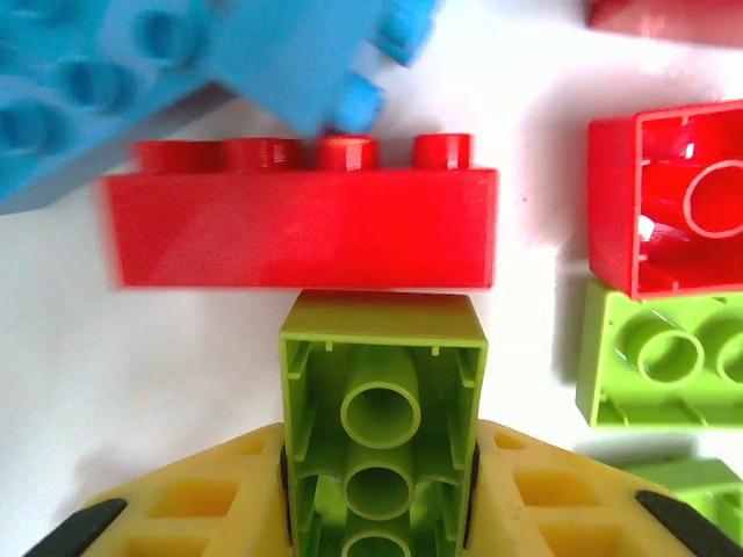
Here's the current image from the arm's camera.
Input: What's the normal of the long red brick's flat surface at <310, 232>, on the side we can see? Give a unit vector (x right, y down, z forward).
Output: (-0.06, 0.29, -0.96)
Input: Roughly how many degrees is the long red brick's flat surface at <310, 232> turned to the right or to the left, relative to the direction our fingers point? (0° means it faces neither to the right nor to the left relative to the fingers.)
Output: left by 3°
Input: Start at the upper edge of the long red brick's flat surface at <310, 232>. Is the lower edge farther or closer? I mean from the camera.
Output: farther
